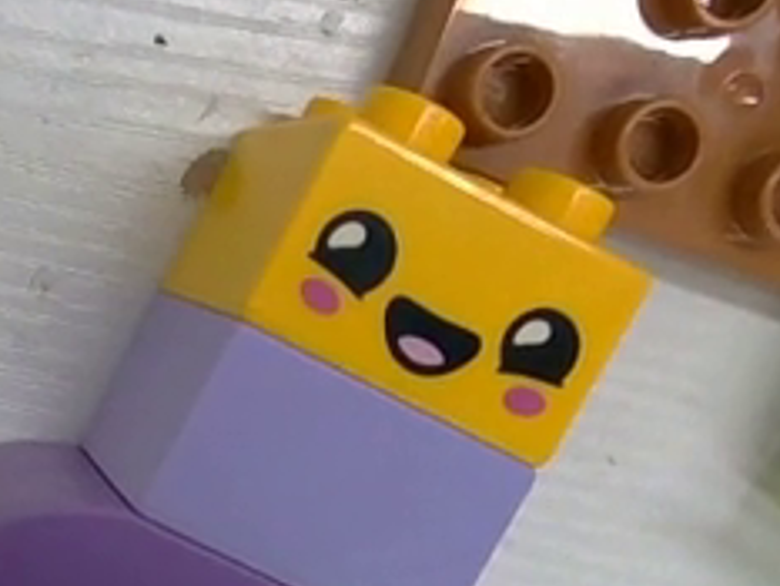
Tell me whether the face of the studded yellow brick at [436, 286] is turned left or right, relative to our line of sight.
Right

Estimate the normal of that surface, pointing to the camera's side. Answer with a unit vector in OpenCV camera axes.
x=0.36, y=0.09, z=-0.93

